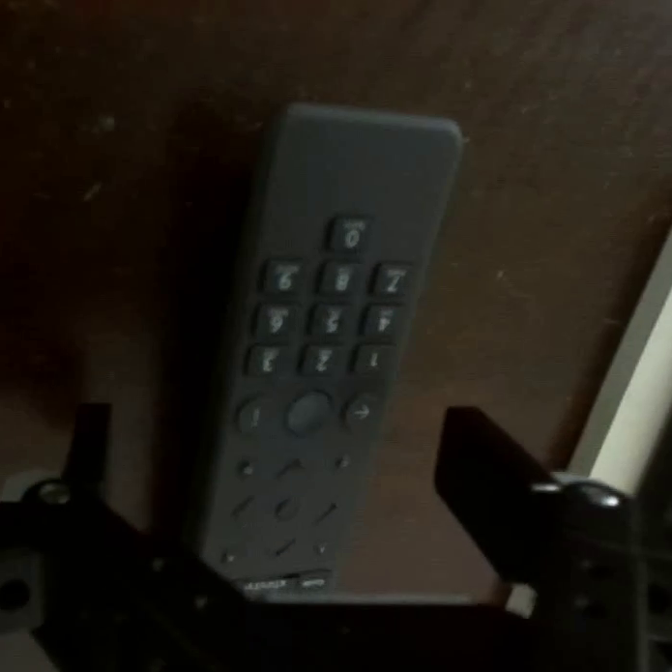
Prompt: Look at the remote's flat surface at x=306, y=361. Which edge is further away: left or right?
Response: the right edge

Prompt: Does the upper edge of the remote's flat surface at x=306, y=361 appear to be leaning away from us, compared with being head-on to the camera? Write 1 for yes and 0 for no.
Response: 0

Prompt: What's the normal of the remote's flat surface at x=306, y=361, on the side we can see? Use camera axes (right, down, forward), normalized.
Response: (0.50, 0.37, -0.78)

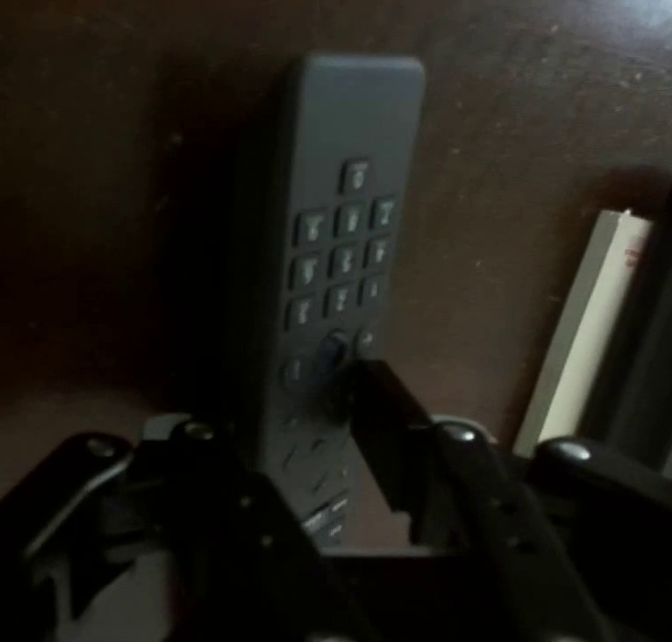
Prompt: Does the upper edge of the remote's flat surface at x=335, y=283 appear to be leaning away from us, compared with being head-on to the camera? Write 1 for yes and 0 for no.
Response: 0

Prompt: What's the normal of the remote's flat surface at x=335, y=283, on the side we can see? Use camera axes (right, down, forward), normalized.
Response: (0.70, 0.31, -0.64)

